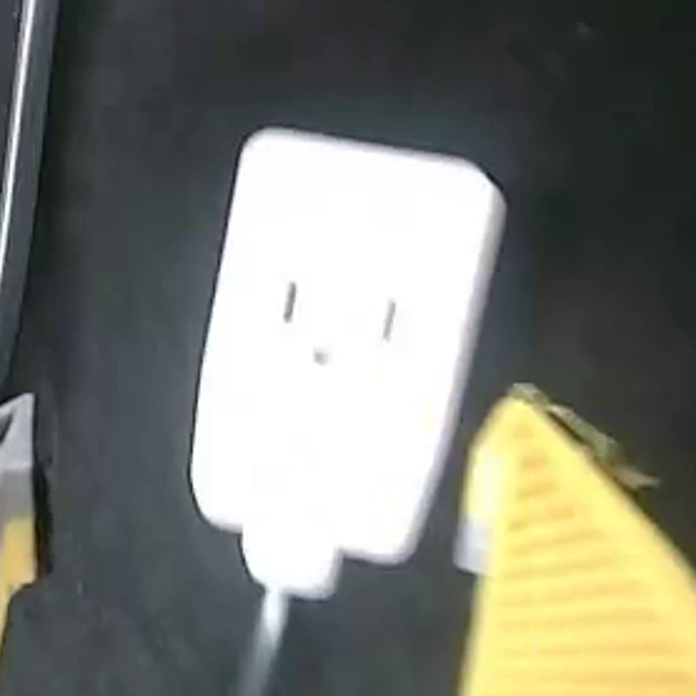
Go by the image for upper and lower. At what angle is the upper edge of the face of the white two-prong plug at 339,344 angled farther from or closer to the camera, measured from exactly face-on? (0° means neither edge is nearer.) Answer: 13° closer to the camera.
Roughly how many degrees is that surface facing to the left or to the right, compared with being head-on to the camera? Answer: 6° to the left.
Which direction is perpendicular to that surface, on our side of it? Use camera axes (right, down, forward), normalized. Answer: [-0.09, 0.23, -0.97]
